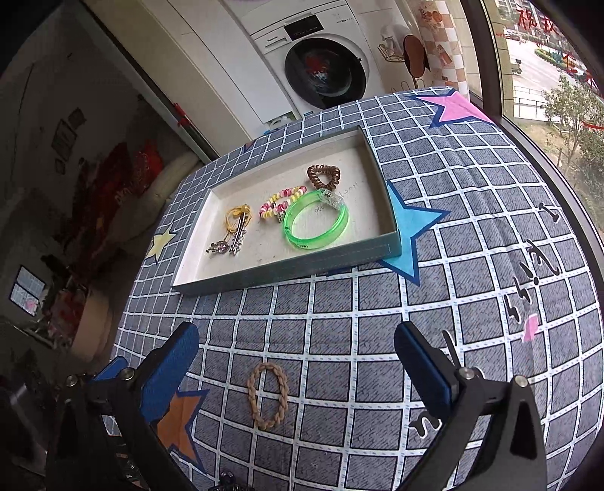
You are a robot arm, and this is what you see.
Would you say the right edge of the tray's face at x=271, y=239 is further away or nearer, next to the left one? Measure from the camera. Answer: nearer
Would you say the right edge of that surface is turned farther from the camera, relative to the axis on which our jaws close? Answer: nope
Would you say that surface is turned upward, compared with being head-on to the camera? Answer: yep
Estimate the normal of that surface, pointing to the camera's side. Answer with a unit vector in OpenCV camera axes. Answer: [-0.43, -0.55, -0.71]
